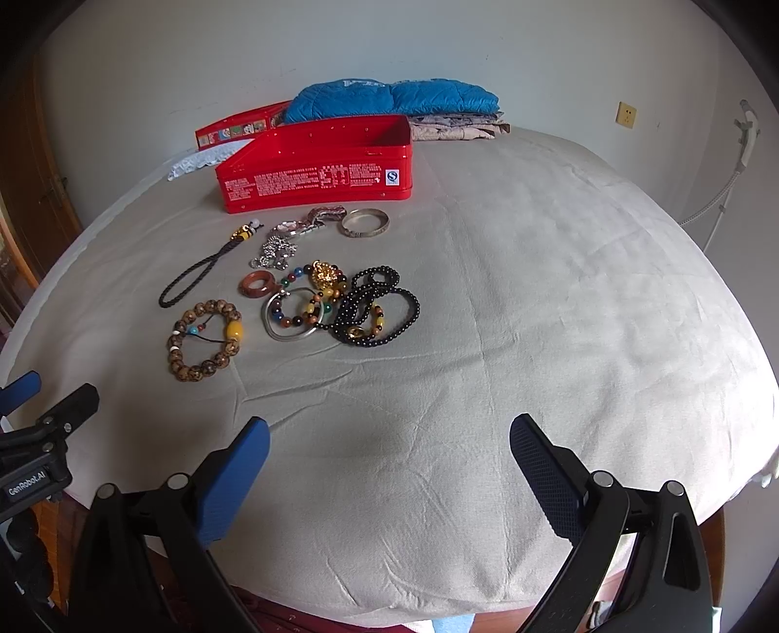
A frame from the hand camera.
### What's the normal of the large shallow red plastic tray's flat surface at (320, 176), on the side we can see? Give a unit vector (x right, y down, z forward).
[-0.02, 0.73, -0.69]

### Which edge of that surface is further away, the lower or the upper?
Lower.

